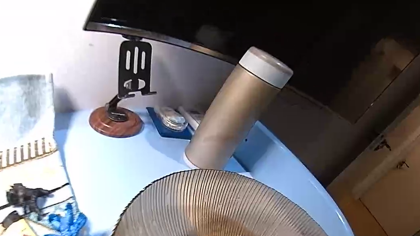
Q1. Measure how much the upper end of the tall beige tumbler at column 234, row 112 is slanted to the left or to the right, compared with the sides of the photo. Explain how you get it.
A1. Ends: upper column 276, row 58; lower column 196, row 170
Result: 35 degrees right

